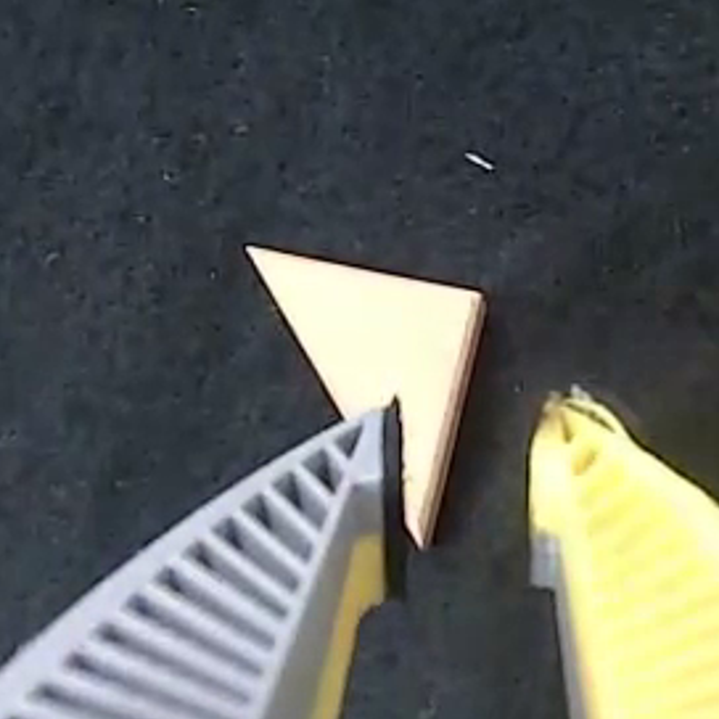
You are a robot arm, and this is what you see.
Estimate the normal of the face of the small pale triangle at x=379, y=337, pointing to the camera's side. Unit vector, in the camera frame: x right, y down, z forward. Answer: x=-0.24, y=-0.21, z=-0.95
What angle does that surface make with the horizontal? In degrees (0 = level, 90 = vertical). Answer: 3°.
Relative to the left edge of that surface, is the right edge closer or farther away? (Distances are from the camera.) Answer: Closer.
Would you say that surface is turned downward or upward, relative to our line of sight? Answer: Upward.
